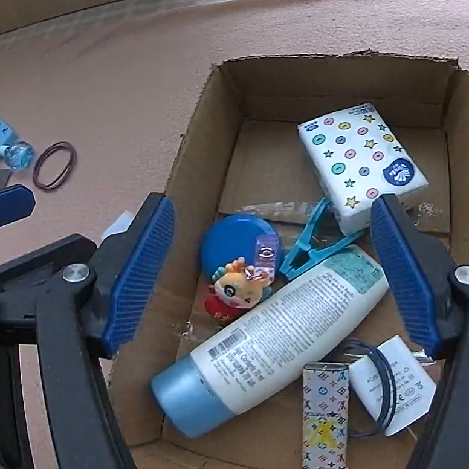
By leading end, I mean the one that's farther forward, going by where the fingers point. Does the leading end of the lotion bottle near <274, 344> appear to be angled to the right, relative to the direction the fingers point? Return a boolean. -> True
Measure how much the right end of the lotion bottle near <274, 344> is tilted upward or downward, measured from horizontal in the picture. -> Up by 38°.
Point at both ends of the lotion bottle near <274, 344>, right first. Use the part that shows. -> <373, 258> and <166, 417>
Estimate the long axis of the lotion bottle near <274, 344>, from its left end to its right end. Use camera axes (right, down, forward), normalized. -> [0.79, -0.59, 0.15]
